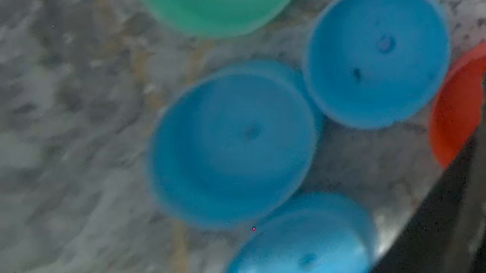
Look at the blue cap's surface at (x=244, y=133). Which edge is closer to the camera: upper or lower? The upper edge.
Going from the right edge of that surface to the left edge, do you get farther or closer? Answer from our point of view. Farther.
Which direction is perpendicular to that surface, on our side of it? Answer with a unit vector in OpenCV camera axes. (-0.32, 0.42, -0.85)
